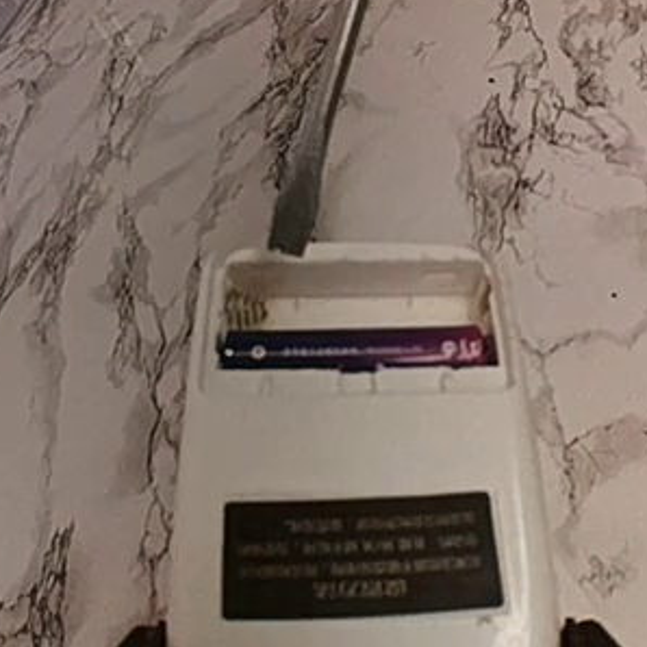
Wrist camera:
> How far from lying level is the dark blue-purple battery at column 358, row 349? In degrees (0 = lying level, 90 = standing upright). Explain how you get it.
Ends: right column 496, row 346; left column 220, row 350
Axis, left to right (right, down, forward): x=1.00, y=-0.01, z=-0.01
Up: x=-0.34, y=-0.49, z=-0.80
Result: 19°
